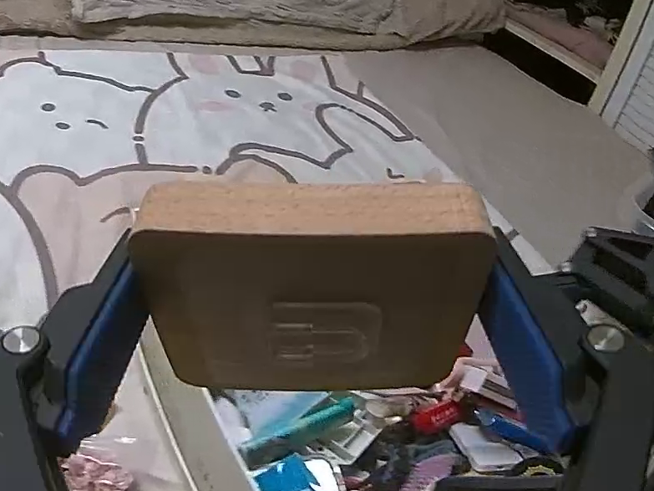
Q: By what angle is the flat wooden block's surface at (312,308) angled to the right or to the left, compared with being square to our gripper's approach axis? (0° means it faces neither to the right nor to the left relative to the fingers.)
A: 0°
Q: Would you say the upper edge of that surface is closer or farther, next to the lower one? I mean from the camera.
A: closer
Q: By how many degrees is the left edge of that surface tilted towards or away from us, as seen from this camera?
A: 2° towards
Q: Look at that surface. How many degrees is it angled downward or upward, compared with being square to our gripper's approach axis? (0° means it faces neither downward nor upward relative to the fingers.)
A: 10° down
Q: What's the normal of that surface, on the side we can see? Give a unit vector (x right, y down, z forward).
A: (0.04, 0.66, -0.75)
